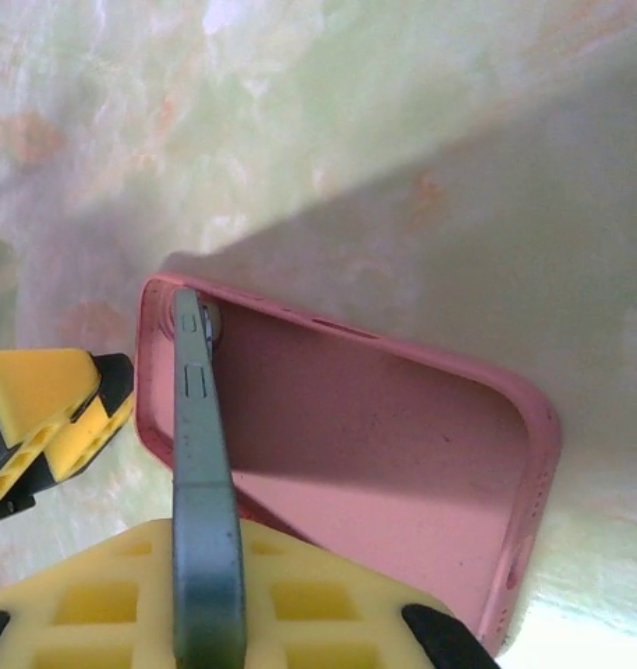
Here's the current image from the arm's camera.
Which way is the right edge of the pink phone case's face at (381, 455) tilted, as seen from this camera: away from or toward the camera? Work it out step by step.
Normal (right, down, forward): x=-0.66, y=0.05, z=-0.75
Result: toward
